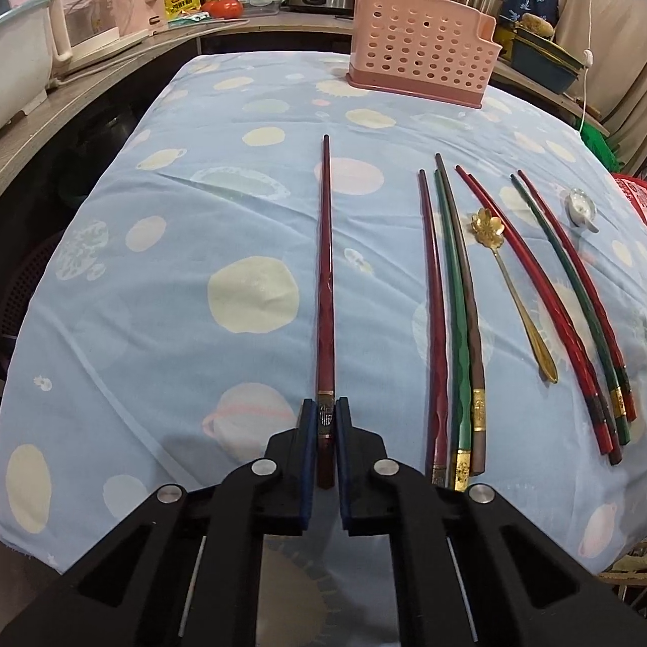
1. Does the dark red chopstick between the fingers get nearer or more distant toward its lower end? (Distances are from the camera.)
nearer
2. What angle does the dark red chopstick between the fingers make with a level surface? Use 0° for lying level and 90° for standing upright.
1 deg
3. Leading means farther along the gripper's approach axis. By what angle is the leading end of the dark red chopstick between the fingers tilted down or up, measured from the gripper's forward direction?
up by 48 deg
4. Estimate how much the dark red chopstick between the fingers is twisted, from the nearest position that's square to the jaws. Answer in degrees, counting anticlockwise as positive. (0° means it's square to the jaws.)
0
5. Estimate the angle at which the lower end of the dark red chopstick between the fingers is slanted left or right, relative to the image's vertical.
0 deg
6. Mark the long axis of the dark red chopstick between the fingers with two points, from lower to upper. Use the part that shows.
column 325, row 488 and column 325, row 134
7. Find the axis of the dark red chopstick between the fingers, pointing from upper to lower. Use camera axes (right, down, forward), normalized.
[0.00, 0.89, -0.46]
